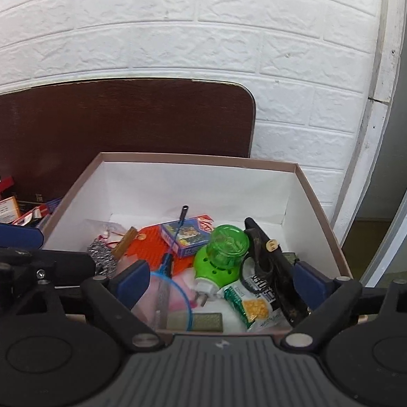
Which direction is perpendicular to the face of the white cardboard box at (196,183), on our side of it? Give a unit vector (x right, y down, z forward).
[-0.04, 0.57, -0.82]
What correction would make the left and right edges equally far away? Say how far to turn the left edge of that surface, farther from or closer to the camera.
turn it 4 degrees closer to the camera
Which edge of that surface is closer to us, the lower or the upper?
upper
